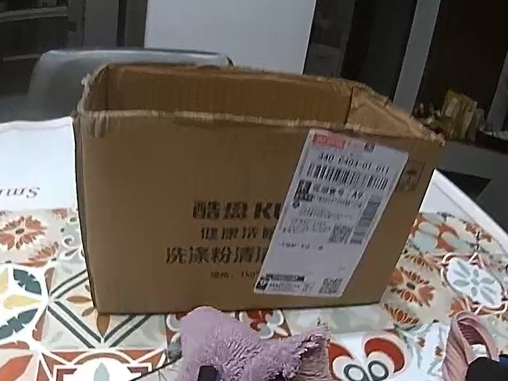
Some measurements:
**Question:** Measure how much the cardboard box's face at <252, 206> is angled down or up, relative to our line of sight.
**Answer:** 32 degrees down

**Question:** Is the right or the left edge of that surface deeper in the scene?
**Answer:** Right

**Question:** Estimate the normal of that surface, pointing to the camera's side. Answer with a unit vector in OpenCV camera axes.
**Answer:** [0.21, 0.49, -0.85]

